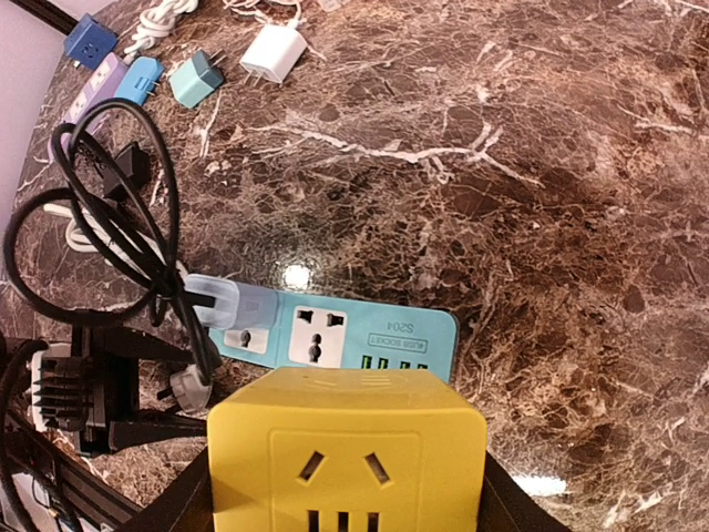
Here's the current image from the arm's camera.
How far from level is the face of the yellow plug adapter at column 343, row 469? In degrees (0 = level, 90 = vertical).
18°.
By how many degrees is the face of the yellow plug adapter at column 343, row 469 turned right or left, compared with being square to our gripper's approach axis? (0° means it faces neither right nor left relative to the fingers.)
Left by 2°.
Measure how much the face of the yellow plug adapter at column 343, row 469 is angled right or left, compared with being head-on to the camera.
Left by 2°.
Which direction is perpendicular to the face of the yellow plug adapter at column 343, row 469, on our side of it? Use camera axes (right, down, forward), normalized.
(-0.01, -0.15, -0.99)
